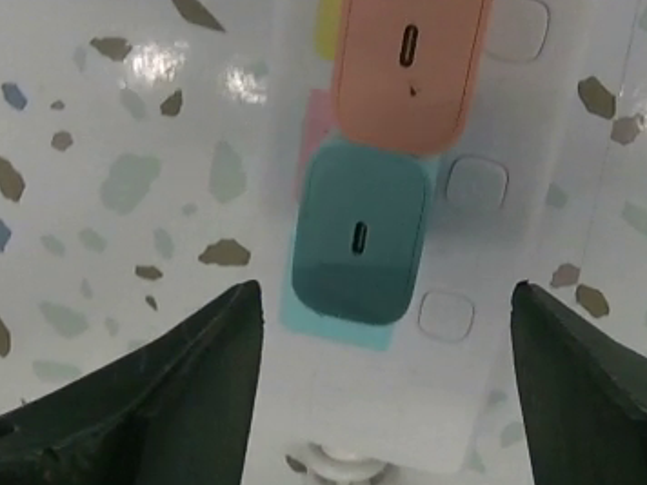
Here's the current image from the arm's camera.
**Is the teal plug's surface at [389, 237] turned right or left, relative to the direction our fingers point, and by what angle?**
left by 8 degrees

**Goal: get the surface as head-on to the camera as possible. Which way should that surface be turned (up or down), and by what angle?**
turn it up by 22 degrees

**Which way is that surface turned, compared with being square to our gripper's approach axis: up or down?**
up

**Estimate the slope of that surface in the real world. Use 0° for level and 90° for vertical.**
4 degrees

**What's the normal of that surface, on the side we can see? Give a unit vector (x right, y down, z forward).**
[-0.21, 0.38, -0.90]

